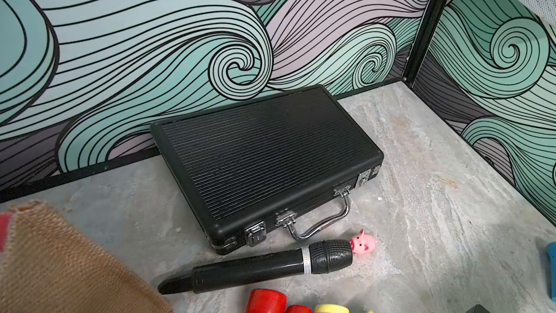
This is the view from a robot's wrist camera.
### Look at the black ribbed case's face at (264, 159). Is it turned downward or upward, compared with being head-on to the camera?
Up.

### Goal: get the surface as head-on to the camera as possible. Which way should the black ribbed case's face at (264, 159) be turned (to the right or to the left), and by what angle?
Turn it 2 deg right.

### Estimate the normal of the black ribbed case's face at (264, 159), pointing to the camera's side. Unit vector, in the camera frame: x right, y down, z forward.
x=0.00, y=-0.66, z=-0.75

